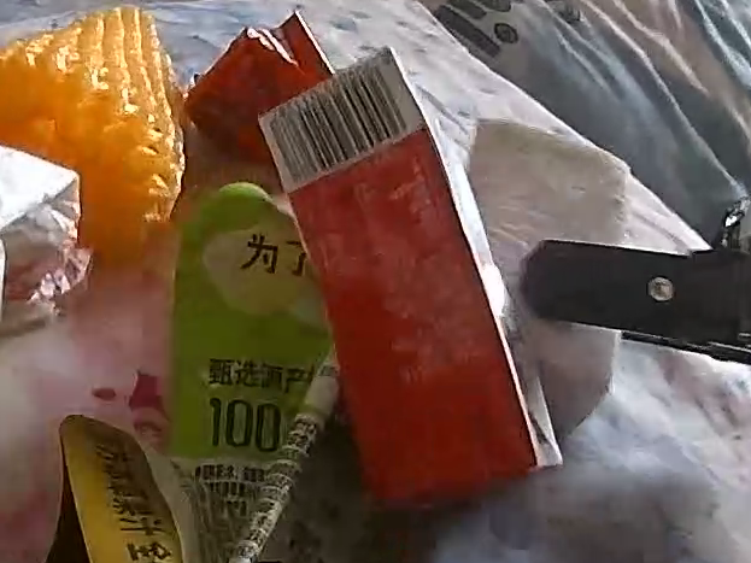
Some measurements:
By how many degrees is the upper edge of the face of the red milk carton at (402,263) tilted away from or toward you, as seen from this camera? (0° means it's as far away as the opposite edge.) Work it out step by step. Normal (right, down, forward): (-0.22, -0.10, -0.97)
Result: 7 deg away
